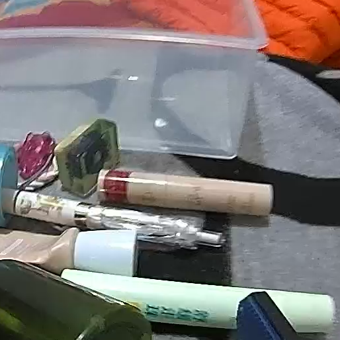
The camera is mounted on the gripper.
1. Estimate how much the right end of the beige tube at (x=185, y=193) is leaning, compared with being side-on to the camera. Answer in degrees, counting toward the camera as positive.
-2
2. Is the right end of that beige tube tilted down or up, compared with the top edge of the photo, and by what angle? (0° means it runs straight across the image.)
5° down
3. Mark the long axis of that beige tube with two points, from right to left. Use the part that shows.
(x=274, y=201) and (x=95, y=186)
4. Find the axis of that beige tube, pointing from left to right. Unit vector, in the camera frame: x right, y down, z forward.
x=1.00, y=0.08, z=0.00
